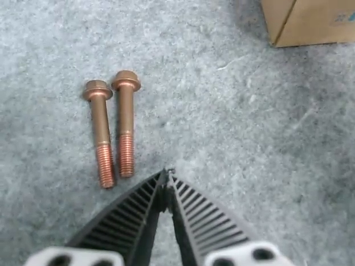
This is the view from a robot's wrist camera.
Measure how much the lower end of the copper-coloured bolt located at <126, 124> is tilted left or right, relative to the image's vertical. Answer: 0 deg
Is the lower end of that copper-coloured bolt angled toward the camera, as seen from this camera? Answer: yes
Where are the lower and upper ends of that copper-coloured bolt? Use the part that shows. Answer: <126, 177> and <126, 70>
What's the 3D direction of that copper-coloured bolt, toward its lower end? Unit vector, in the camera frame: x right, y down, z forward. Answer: x=0.06, y=0.95, z=-0.30
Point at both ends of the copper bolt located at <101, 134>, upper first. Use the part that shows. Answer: <95, 80> and <107, 188>
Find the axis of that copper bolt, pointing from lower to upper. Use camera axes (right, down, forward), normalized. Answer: x=-0.19, y=-0.93, z=0.31
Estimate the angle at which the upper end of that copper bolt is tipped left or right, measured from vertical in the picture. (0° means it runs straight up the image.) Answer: left by 6 deg
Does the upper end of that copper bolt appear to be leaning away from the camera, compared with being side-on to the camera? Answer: yes
